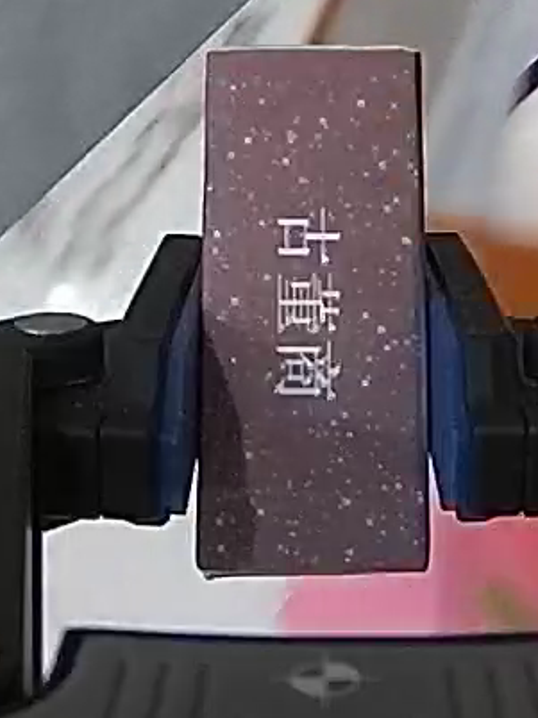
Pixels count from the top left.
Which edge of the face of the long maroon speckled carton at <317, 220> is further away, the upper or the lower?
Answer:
upper
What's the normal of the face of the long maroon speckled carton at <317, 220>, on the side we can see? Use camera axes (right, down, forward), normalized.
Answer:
(-0.02, -0.14, -0.99)
